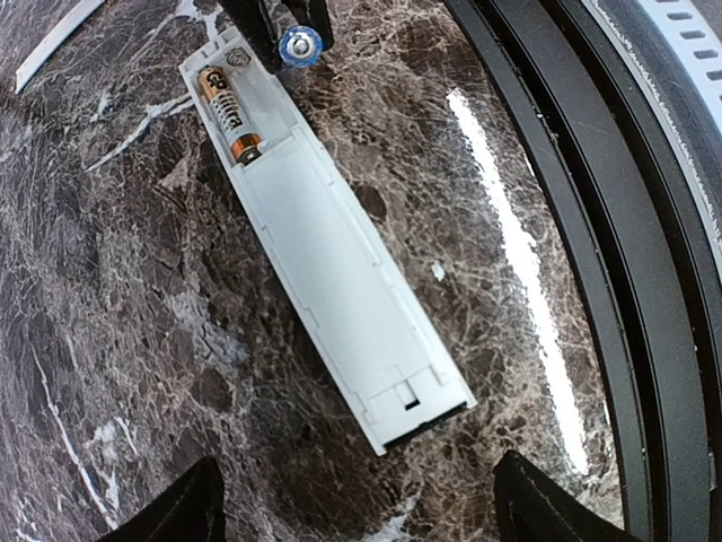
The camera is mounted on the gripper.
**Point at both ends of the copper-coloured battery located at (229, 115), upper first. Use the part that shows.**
(207, 68) and (252, 161)

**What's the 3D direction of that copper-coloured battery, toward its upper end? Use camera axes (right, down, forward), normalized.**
[-0.48, -0.86, 0.18]

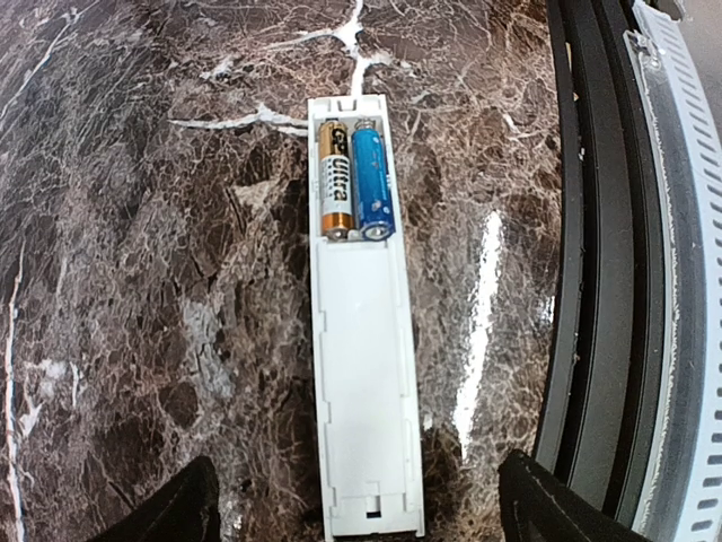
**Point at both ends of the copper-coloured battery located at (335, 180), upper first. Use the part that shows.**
(331, 121) and (340, 239)

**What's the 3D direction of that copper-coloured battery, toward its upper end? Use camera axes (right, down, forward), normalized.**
[-0.09, -0.95, 0.31]

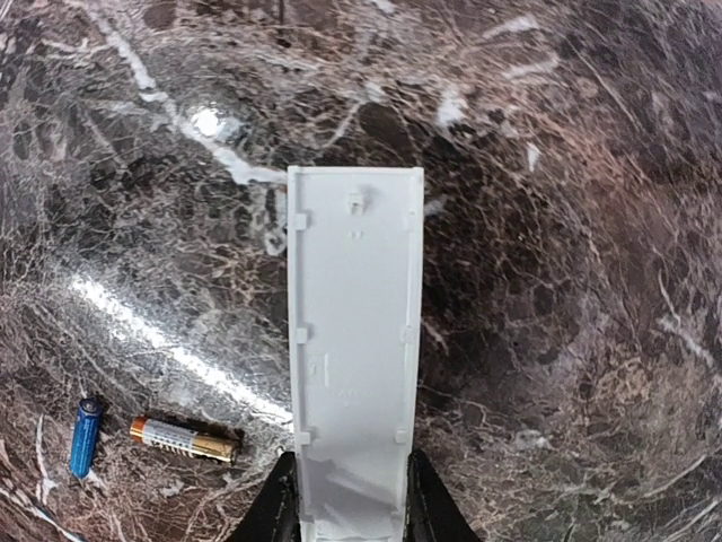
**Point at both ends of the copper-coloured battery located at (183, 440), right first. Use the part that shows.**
(237, 453) and (130, 425)

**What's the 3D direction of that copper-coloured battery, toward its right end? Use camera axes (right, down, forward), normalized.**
[0.99, 0.13, 0.01]

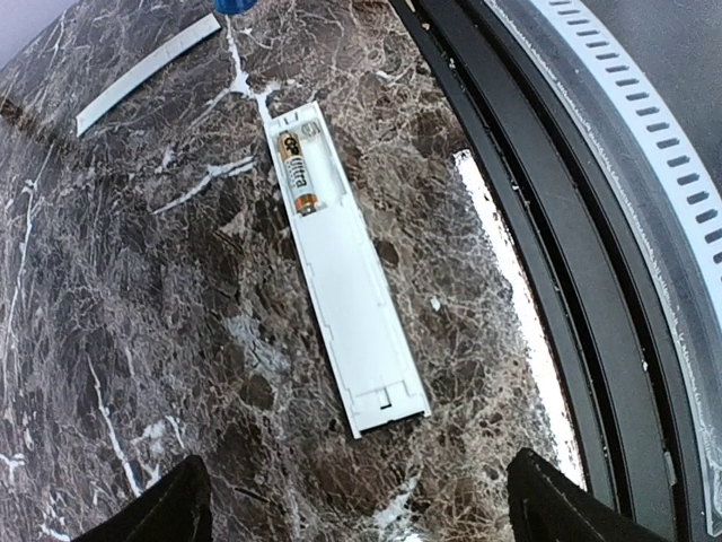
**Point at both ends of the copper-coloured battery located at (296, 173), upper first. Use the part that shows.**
(284, 132) and (309, 213)

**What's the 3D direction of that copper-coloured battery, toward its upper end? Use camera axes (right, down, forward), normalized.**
[-0.31, -0.89, 0.33]

